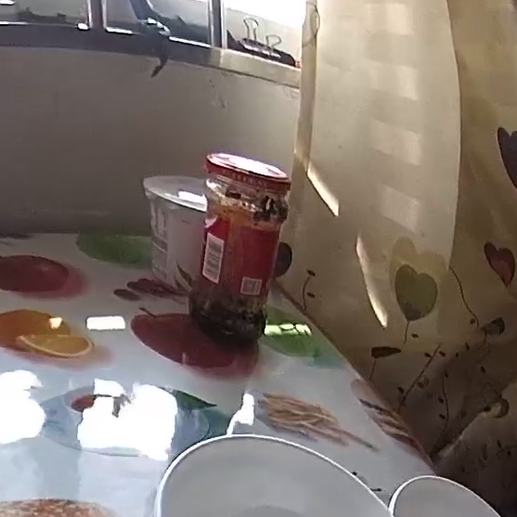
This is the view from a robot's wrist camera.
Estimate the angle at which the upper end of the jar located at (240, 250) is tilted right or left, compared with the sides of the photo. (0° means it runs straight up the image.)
Right by 7°.
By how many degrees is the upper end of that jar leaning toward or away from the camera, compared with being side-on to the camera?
Toward by 16°.
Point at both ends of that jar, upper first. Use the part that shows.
(247, 158) and (225, 342)
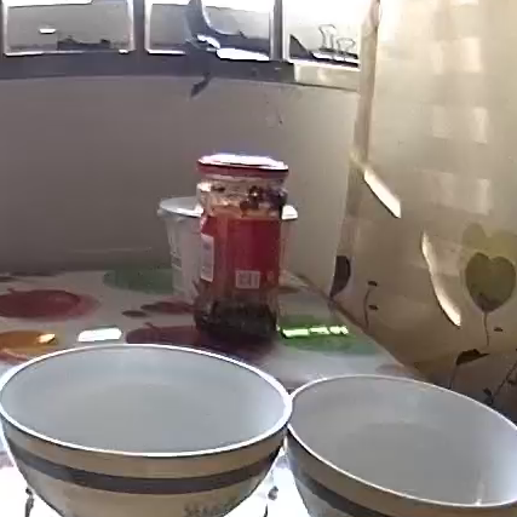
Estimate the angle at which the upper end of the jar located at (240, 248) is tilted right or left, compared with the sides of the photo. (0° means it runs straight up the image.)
Right by 3°.
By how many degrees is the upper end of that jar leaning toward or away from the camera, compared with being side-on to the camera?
Toward by 12°.
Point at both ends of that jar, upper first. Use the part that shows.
(243, 154) and (234, 344)
